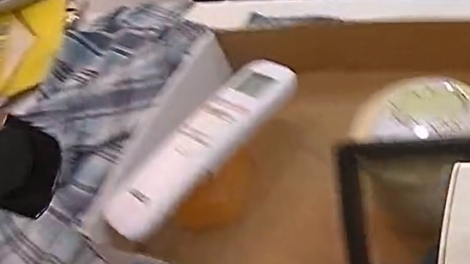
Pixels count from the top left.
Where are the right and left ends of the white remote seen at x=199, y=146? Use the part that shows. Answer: x=287, y=64 and x=117, y=232
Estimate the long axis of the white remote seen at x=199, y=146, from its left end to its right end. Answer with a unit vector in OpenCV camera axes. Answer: (0.68, -0.63, 0.38)
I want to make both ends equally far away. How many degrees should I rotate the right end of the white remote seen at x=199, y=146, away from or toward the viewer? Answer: turn it toward the viewer by 19 deg
